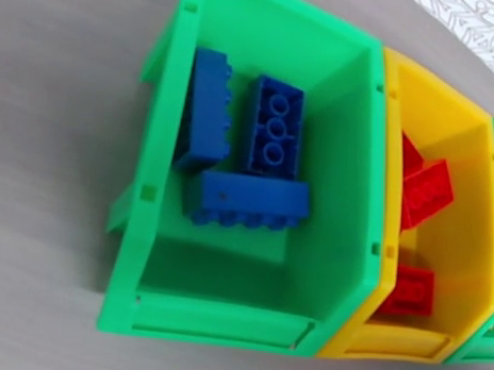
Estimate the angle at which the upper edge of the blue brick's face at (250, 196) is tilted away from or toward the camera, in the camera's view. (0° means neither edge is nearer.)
12 degrees away.
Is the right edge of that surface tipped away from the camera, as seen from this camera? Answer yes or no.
Yes.
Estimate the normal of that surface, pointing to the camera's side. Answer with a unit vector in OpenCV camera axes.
[0.43, -0.21, -0.88]
